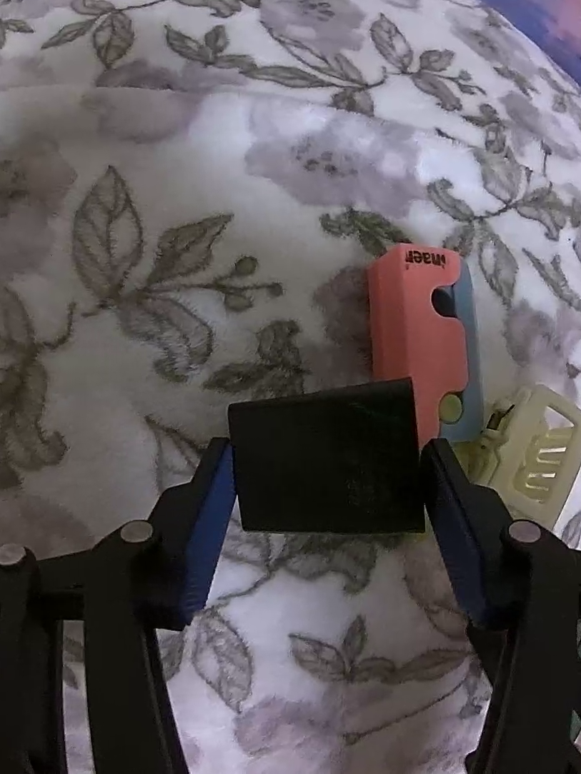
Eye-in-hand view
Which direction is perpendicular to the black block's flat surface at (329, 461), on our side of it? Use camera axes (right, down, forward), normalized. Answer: (-0.31, 0.02, -0.95)
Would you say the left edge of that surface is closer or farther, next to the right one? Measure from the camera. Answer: farther
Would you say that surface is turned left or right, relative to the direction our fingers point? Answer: left
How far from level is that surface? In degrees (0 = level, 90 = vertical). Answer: 34 deg
